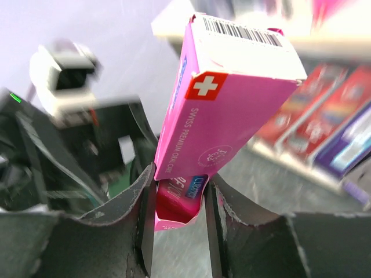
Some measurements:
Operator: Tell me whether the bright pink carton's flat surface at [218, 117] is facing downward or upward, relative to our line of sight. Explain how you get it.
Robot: Normal (right, down, forward): x=0.15, y=0.84, z=-0.53
Result: downward
